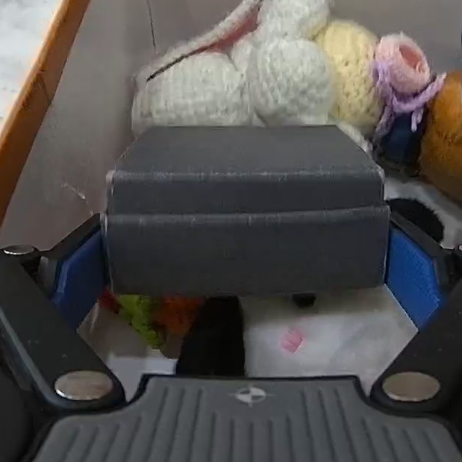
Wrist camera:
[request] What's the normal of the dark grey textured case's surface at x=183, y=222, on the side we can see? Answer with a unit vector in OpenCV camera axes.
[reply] x=-0.07, y=0.26, z=-0.96
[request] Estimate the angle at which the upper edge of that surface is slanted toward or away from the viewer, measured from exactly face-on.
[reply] Toward by 14 deg
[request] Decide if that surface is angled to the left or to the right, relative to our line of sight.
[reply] Left
